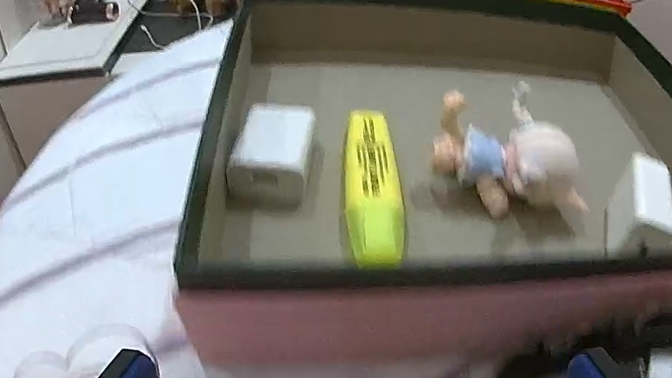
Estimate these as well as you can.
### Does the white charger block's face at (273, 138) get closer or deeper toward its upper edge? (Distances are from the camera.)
Deeper.

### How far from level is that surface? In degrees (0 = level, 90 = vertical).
1°.

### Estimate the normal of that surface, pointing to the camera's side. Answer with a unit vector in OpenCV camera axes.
(0.05, -0.71, -0.70)

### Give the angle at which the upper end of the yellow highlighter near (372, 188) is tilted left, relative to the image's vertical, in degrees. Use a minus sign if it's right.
6

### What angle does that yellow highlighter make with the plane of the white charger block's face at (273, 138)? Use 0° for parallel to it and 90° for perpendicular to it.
2°.

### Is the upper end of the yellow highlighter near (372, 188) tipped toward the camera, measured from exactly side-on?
No.

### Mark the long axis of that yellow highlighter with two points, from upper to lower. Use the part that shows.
(365, 109) and (380, 266)

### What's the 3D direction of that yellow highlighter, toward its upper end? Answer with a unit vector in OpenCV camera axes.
(-0.01, -0.68, 0.74)

